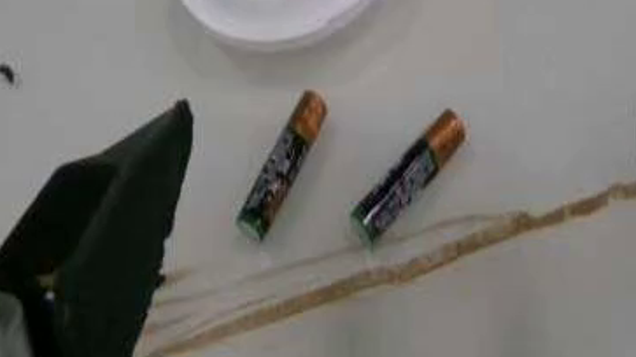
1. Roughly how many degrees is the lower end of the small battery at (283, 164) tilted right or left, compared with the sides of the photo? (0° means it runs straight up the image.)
27° left
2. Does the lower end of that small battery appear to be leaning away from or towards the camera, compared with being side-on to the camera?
Towards
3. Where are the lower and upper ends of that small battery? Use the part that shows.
(247, 234) and (319, 95)
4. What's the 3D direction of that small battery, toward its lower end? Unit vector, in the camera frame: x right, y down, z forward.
[-0.49, 0.77, -0.42]
